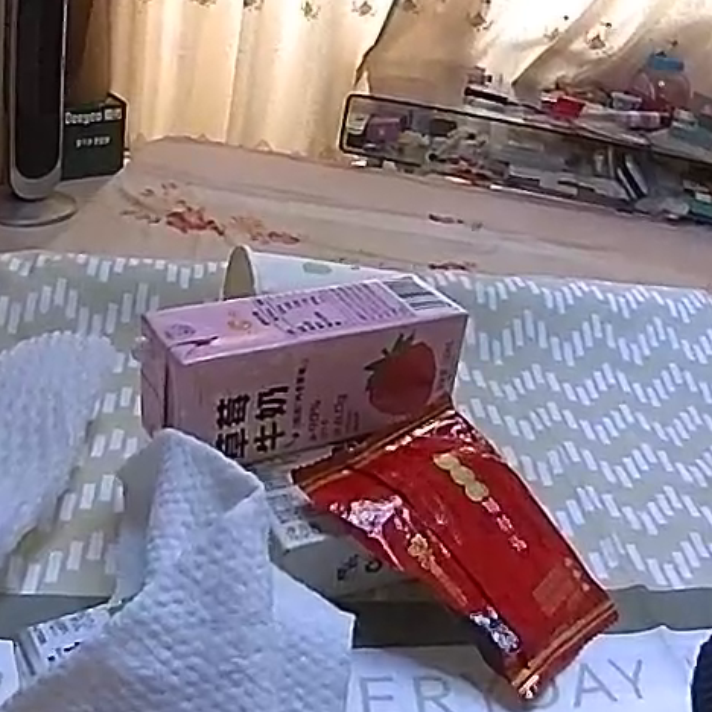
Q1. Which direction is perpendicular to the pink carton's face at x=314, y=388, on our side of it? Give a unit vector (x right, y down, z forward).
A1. (0.53, 0.40, -0.75)

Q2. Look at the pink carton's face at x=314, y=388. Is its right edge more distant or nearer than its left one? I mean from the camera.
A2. More distant.

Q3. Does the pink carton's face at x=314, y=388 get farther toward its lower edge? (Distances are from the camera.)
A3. Yes.

